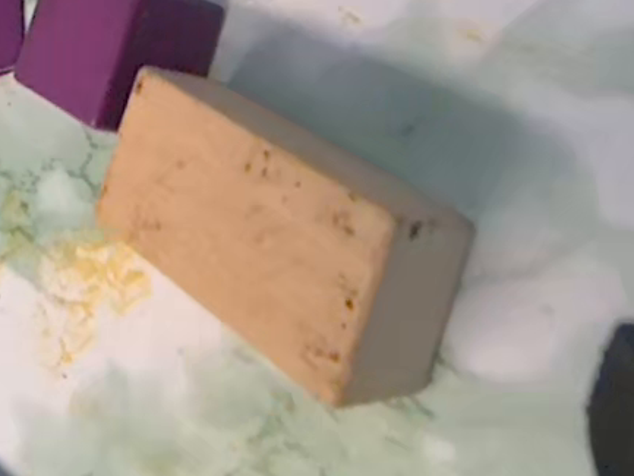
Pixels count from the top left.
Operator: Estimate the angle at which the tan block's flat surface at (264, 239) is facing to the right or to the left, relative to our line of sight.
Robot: left by 33 degrees
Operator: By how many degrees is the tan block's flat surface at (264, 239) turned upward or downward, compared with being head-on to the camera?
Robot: up by 1 degree
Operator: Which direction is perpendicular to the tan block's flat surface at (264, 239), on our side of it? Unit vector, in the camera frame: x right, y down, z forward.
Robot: [-0.51, -0.01, -0.86]
